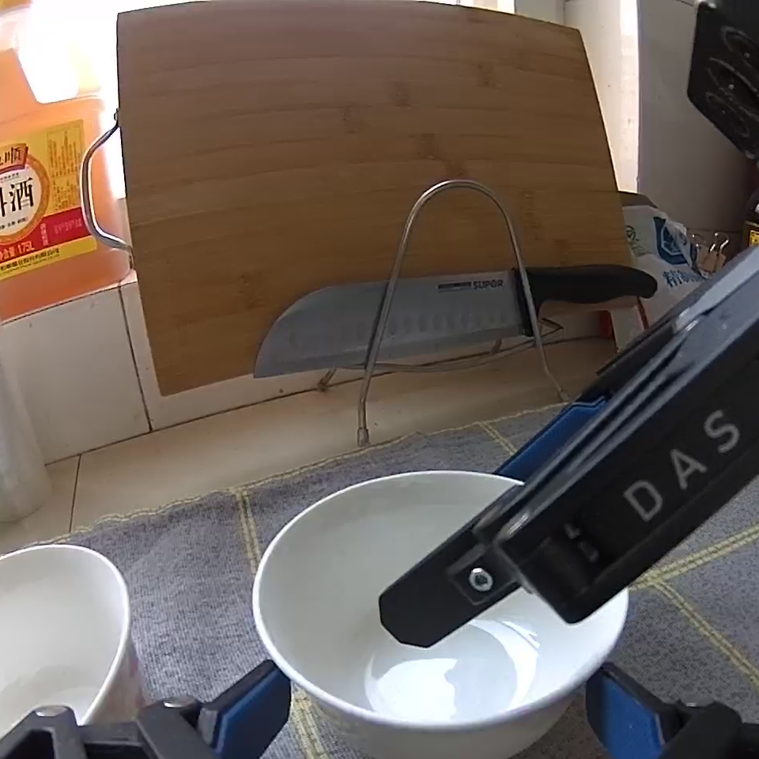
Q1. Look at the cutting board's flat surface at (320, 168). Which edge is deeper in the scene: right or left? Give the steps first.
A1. Normal (right, down, forward): (0.37, -0.02, -0.93)
Result: Right.

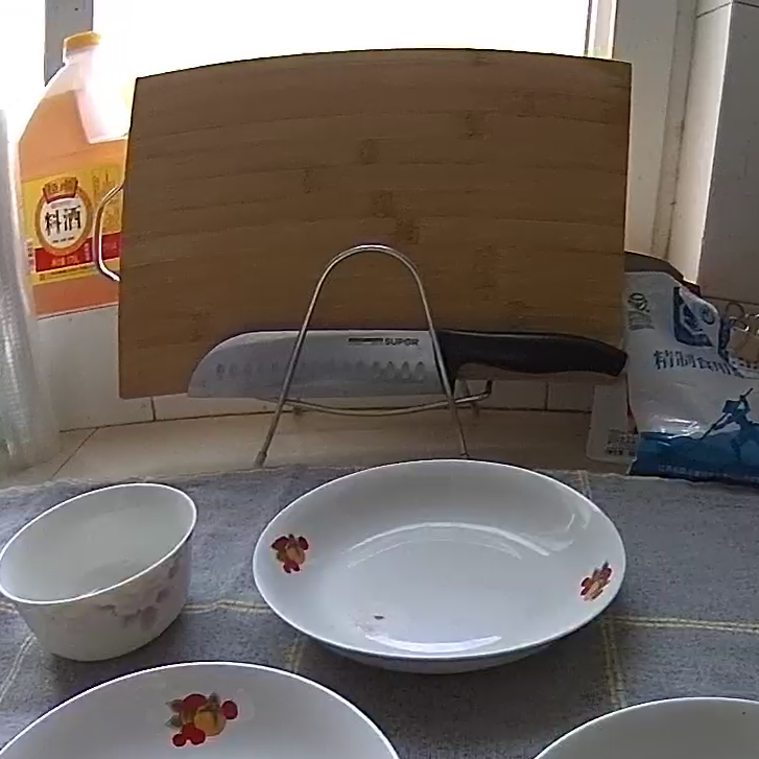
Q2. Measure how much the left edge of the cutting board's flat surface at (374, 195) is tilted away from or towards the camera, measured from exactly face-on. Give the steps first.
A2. Normal (right, down, forward): (-0.07, 0.01, -1.00)
Result: Away by 5 degrees.

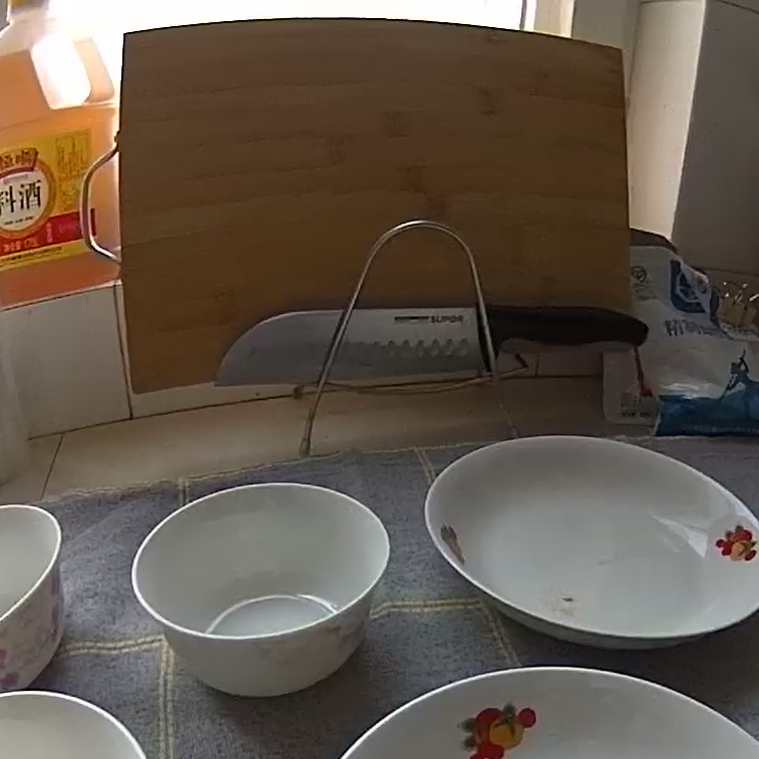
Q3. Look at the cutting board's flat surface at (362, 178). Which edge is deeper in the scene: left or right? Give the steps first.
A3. Normal (right, down, forward): (0.24, 0.04, -0.97)
Result: Right.

